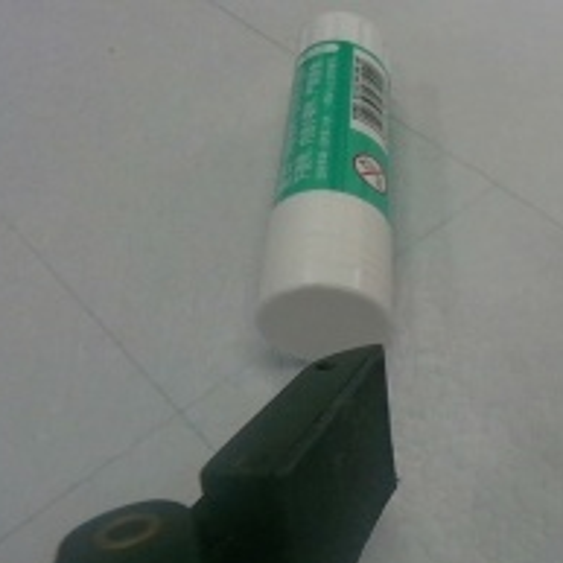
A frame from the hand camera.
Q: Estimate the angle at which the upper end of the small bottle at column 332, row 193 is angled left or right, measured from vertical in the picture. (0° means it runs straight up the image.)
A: Right by 5°.
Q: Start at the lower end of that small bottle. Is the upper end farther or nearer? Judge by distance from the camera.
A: Farther.
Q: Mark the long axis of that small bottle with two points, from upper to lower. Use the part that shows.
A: column 347, row 12 and column 318, row 358
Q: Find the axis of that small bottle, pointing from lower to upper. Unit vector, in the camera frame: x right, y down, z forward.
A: [0.11, -0.78, 0.61]
